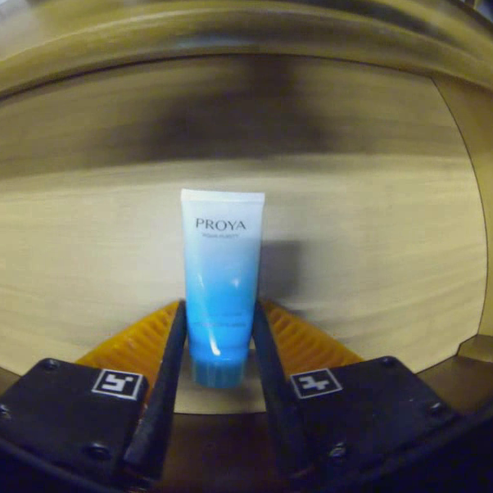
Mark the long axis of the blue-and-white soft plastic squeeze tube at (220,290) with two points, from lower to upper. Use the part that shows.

(218,388) and (223,190)

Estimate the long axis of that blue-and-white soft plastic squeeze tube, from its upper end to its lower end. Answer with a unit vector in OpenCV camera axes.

[-0.04, 0.97, 0.25]

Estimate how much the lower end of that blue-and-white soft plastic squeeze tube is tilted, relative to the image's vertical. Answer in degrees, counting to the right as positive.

-2

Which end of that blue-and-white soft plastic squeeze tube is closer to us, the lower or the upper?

Upper.

